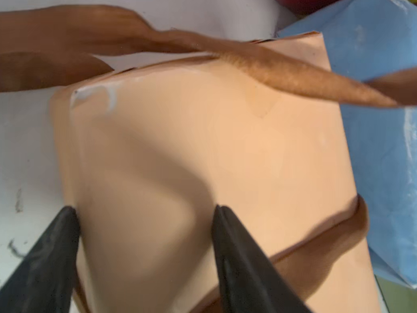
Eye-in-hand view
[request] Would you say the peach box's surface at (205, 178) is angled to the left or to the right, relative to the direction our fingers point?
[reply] To the right
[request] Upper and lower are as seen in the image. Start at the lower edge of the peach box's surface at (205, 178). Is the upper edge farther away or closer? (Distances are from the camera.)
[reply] Closer
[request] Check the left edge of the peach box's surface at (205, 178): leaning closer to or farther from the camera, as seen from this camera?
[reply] Closer to the camera
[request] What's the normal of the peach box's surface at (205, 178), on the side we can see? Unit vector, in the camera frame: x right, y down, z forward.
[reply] x=0.60, y=0.13, z=-0.79
